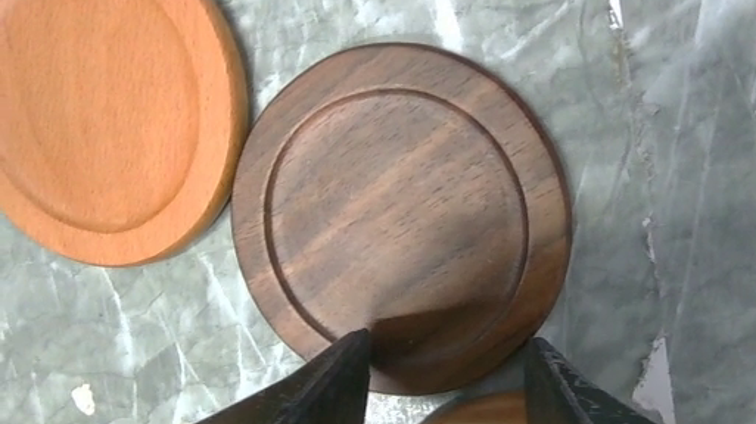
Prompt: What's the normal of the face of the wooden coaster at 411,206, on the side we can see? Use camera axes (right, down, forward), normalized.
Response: x=-0.33, y=0.10, z=-0.94

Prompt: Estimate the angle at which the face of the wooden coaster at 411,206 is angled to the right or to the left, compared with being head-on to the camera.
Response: To the left by 16°

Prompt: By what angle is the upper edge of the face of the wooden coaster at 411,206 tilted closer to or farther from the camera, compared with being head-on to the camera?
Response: Closer to the camera by 5°

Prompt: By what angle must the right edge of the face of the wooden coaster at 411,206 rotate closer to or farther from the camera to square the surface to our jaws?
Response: Turn it farther from the camera by 10°

